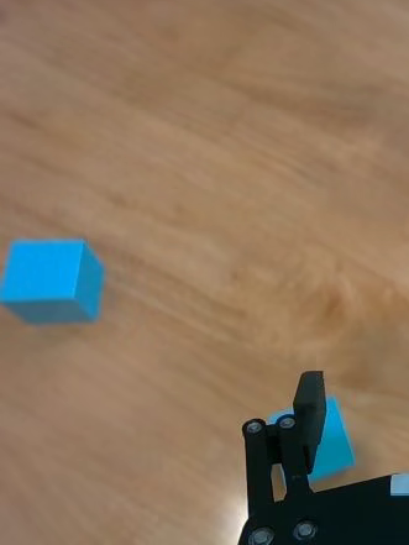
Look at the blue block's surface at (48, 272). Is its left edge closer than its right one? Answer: no
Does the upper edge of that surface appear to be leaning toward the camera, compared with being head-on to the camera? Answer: no
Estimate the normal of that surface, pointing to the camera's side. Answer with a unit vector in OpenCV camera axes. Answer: x=-0.13, y=-0.43, z=-0.90
